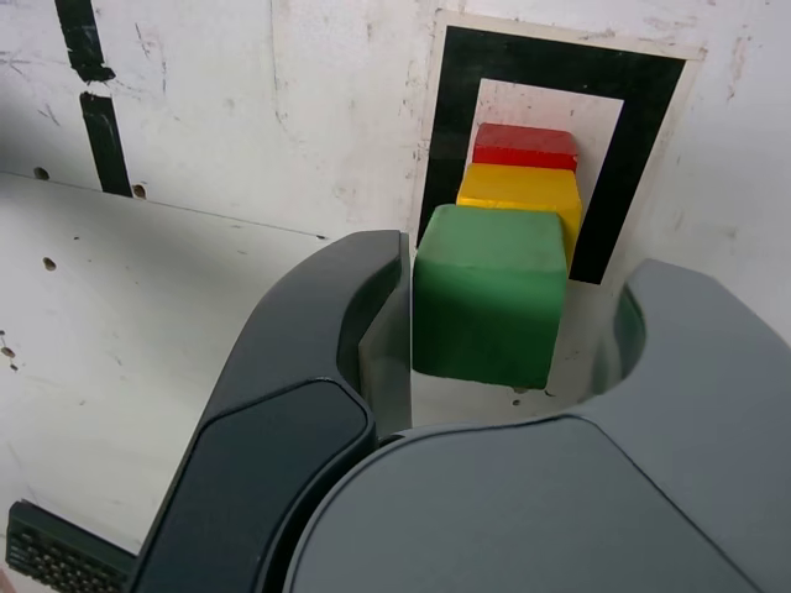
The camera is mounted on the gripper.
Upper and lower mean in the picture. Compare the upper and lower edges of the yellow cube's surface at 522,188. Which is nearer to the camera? the lower edge
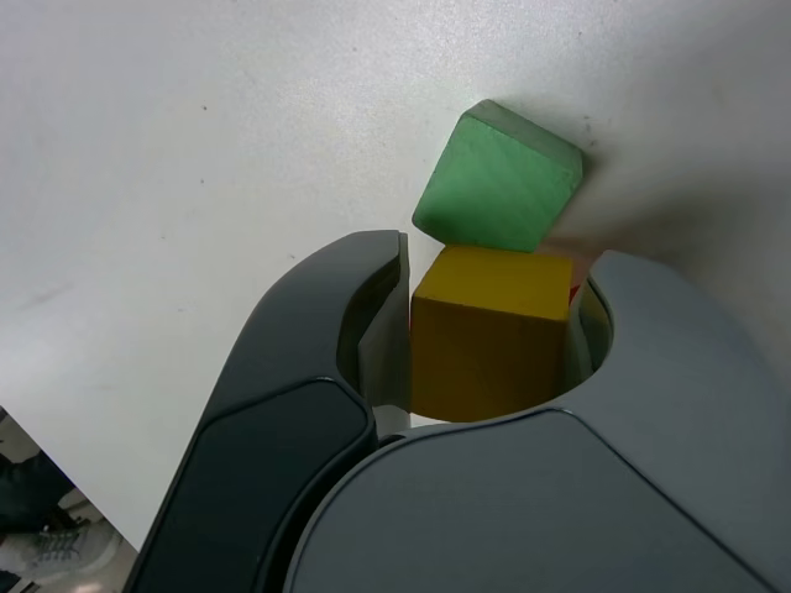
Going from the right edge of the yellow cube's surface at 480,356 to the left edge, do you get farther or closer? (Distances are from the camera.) farther
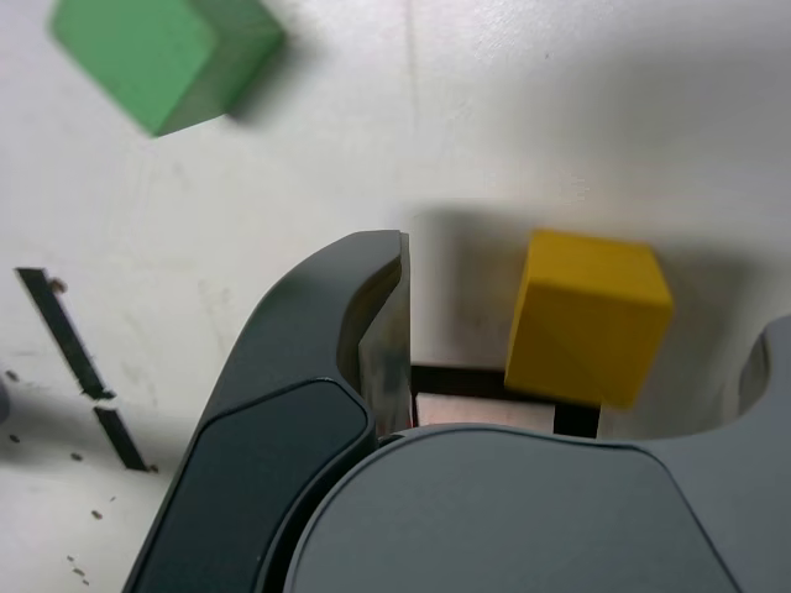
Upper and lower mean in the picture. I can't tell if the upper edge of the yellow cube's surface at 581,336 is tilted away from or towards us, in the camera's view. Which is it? towards us
